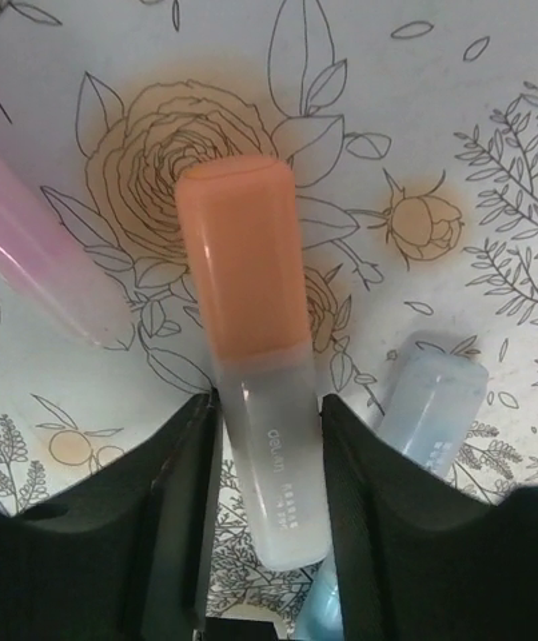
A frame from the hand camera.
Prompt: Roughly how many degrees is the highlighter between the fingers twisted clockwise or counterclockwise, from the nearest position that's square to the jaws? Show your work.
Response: Ends: upper (234, 156); lower (294, 568)
Axis, lower to upper (right, down, forward): x=-0.12, y=-0.89, z=-0.44
Fingers: x=0.01, y=-0.76, z=0.65
Result: counterclockwise by 7°

